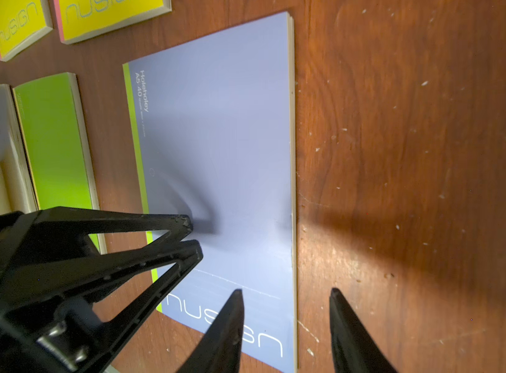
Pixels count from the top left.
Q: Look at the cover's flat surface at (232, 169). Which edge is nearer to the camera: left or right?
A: right
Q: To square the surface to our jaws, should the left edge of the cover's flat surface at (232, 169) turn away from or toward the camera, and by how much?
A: turn it 24° toward the camera
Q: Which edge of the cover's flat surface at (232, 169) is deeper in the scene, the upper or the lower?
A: lower
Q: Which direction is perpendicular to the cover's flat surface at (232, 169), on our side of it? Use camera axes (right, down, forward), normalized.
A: (-0.57, 0.19, -0.80)
